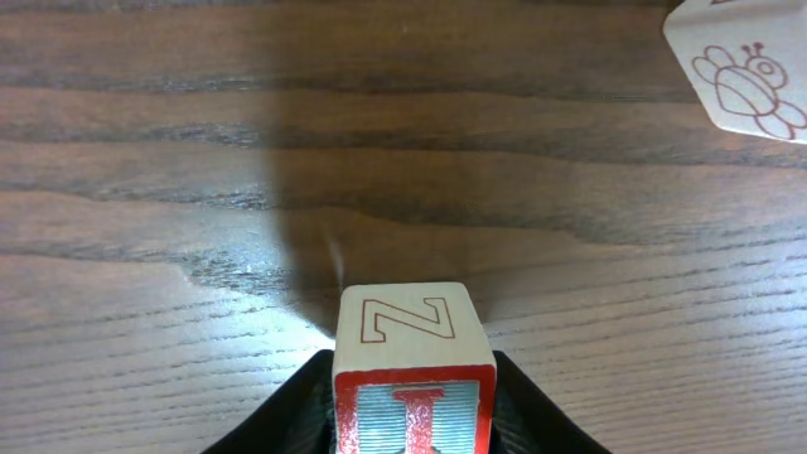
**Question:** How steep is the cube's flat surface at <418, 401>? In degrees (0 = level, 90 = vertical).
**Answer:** 2°.

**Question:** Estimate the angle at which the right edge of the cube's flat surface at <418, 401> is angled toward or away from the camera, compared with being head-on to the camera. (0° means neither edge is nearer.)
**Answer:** Away by 7°.

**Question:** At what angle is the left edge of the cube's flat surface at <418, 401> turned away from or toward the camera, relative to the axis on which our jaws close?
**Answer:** Toward by 4°.

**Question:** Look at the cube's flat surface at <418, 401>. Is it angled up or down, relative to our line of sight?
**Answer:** Down.

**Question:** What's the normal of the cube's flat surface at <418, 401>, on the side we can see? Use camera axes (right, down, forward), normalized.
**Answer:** [0.05, 0.39, -0.92]

